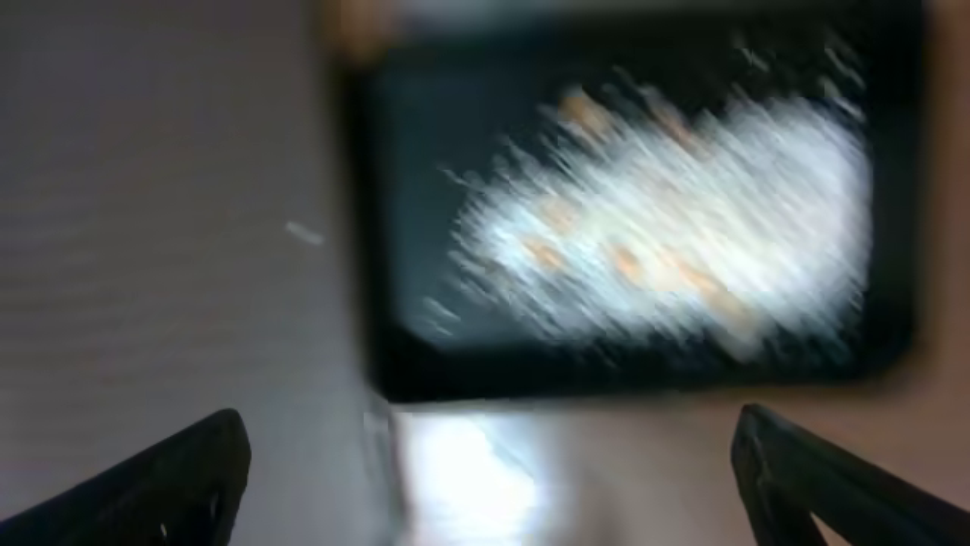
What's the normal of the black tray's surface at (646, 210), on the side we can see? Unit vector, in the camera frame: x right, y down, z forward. (-0.11, 0.13, -0.99)
